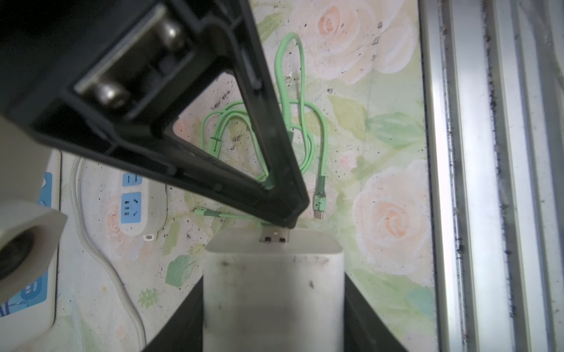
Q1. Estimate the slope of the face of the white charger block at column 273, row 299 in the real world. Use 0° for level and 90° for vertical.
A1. 20°

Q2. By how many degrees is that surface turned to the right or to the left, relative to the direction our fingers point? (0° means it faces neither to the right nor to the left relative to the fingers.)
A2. 0°

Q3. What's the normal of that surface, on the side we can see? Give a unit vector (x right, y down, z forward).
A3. (0.03, -0.01, -1.00)

